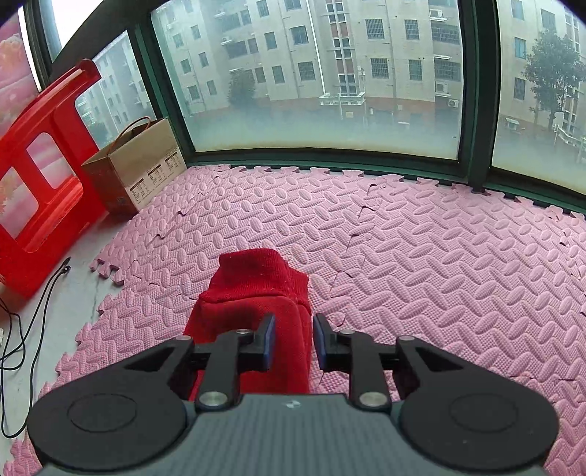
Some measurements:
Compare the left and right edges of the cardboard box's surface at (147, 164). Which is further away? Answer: The right edge
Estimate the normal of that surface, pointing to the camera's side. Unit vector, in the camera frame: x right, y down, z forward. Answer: x=0.91, y=0.13, z=-0.40
